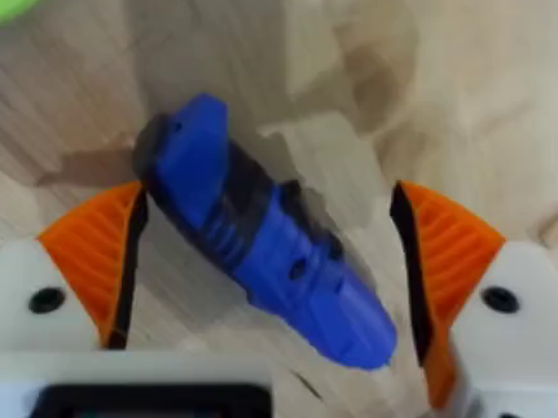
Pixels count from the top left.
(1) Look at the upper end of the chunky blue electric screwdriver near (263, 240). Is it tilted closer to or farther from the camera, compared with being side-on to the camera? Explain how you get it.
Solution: Ends: upper (150, 120); lower (383, 367)
Axis, lower to upper (right, down, forward): x=-0.50, y=-0.59, z=-0.64
Result: closer
